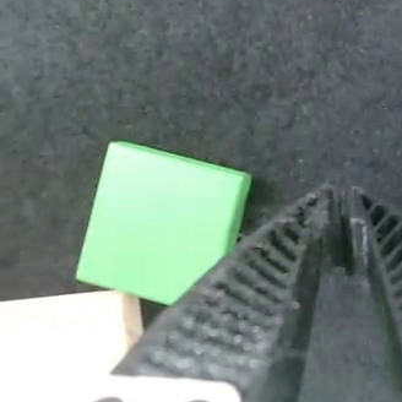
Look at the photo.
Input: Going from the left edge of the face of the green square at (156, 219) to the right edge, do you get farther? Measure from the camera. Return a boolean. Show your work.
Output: Normal (right, down, forward): (-0.39, 0.12, -0.91)
Result: False
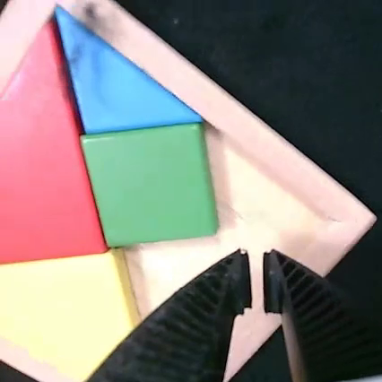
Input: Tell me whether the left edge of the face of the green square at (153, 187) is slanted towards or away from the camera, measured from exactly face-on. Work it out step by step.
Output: Normal (right, down, forward): (-0.19, 0.25, -0.95)
Result: Away
